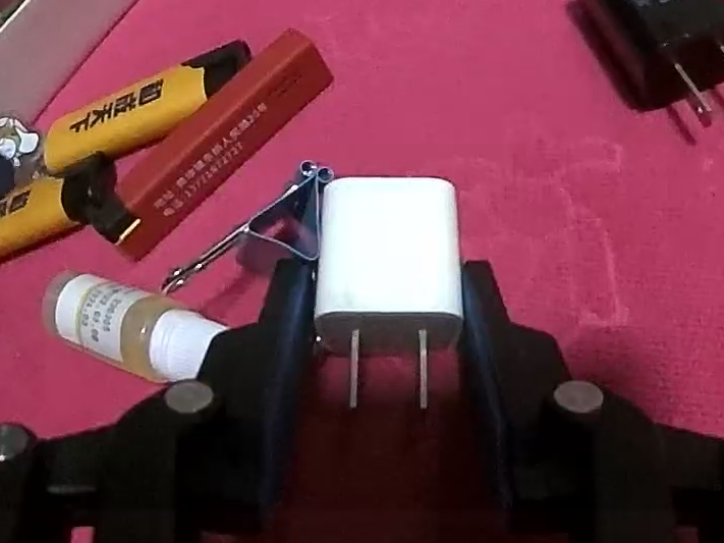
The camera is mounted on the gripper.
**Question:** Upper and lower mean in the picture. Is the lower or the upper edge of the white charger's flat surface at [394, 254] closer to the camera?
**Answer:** lower

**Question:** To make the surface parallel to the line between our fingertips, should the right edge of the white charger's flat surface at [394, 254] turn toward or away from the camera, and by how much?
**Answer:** turn it 3° away from the camera

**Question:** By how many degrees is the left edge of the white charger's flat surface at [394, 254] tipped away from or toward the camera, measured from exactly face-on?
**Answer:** 2° away

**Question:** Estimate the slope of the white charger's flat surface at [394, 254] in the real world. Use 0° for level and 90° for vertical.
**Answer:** 15°

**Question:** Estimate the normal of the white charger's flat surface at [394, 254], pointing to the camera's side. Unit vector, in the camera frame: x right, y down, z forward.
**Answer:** (-0.07, -0.48, -0.87)

